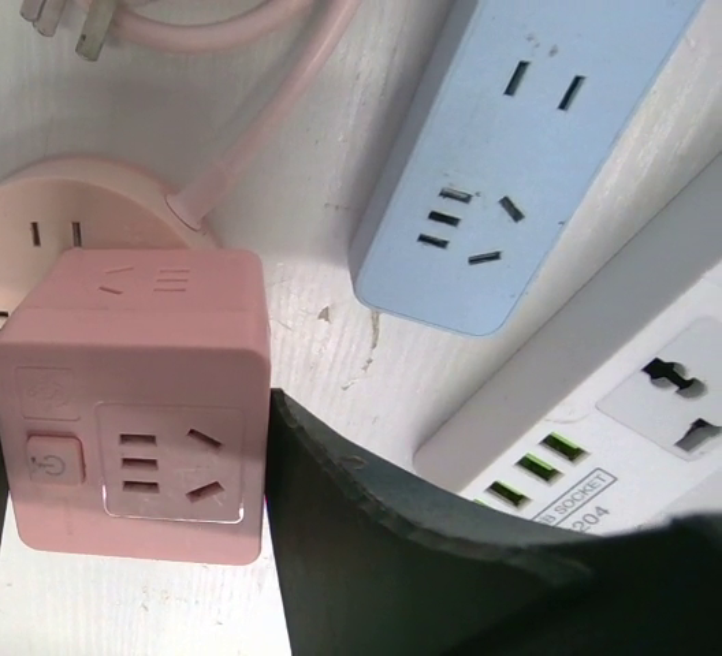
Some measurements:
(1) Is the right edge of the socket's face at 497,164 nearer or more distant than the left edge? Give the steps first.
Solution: Normal (right, down, forward): x=0.11, y=0.43, z=-0.90
Result: More distant.
